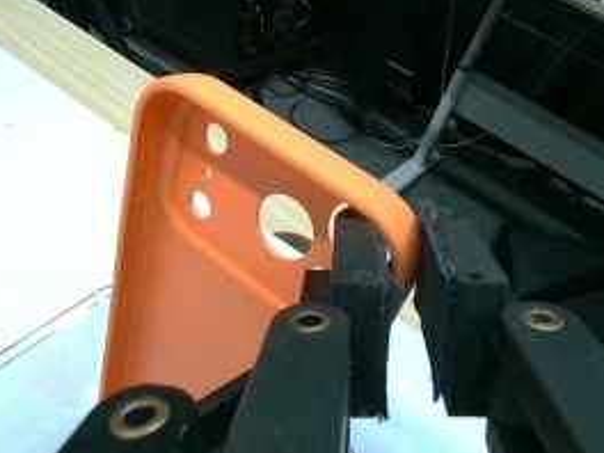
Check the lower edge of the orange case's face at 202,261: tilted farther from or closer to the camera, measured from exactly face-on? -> farther from the camera
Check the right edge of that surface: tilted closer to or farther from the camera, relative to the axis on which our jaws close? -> closer to the camera
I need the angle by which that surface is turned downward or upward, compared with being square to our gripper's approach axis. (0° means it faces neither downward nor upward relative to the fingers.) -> 2 degrees downward
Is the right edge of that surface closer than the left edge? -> yes
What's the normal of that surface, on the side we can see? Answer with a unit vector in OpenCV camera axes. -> [-0.49, 0.31, -0.81]
